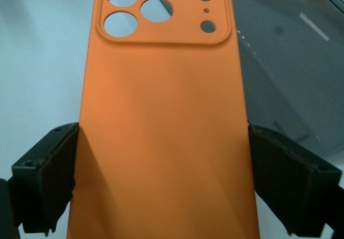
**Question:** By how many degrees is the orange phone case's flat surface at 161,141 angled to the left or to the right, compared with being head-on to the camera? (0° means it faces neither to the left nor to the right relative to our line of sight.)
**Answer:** Right by 4°

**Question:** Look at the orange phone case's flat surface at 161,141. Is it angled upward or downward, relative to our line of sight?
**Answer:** Up

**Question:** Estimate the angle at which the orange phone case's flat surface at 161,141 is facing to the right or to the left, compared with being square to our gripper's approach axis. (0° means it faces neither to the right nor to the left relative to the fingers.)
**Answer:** Left by 2°

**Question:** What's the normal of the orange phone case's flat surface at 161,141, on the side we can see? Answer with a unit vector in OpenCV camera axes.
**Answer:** (0.11, -0.26, -0.96)

